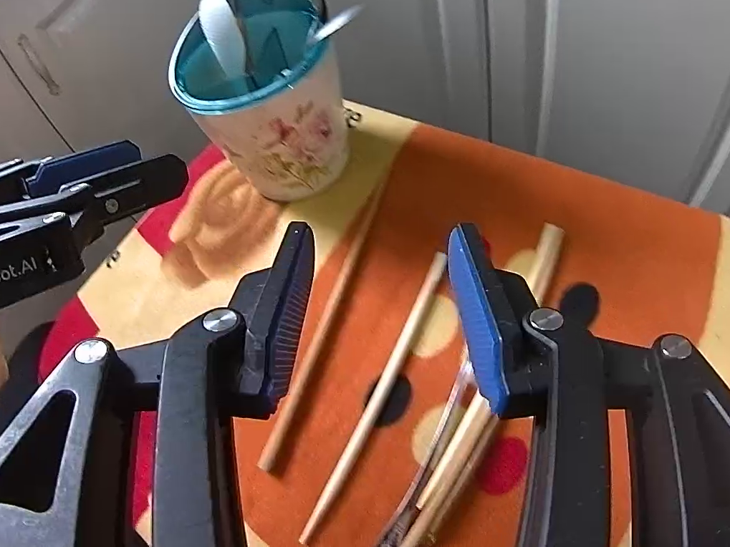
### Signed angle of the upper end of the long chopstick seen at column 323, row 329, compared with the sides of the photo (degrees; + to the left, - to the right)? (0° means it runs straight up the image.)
-22

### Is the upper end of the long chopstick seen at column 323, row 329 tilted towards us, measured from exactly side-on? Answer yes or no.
No

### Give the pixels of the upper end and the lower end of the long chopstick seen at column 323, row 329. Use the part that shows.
column 381, row 184 and column 263, row 470

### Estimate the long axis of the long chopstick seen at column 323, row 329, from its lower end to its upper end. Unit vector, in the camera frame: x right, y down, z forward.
(0.33, -0.88, 0.36)

